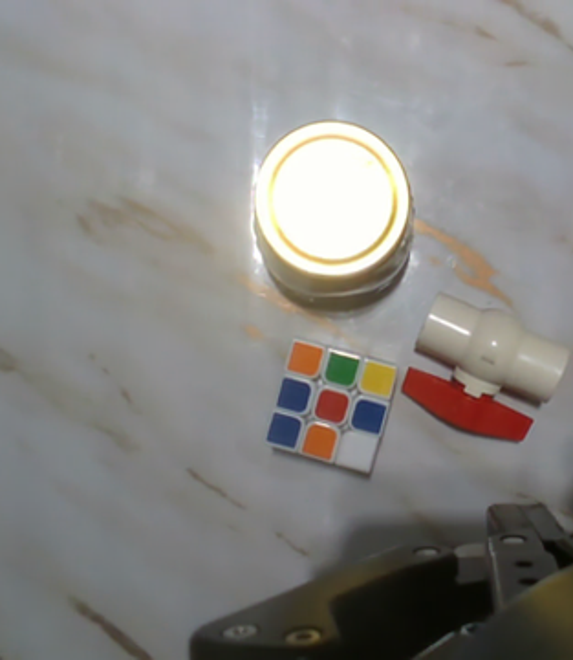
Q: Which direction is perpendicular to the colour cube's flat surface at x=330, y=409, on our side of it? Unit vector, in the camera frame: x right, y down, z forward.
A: [-0.10, -0.02, -1.00]
